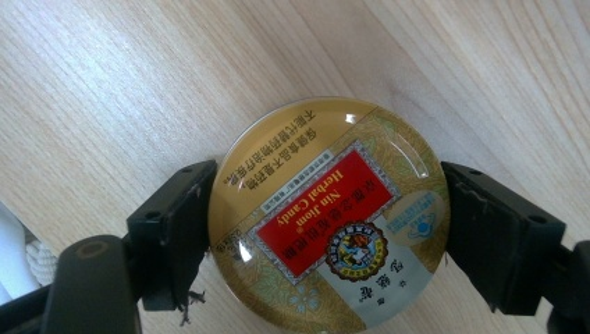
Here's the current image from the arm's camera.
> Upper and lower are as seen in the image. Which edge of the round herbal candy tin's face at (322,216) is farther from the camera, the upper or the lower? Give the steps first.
Normal (right, down, forward): (0.04, 0.11, -0.99)
Result: Lower
